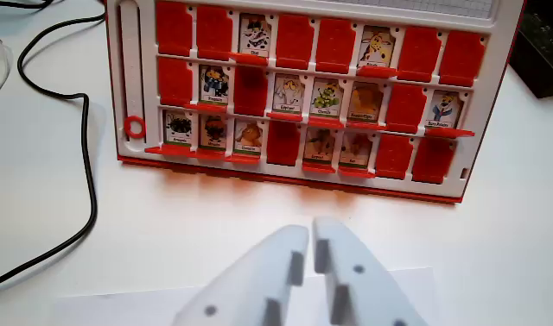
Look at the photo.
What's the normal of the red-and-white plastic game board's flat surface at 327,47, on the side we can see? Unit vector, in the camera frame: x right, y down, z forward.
[-0.12, 0.26, -0.96]
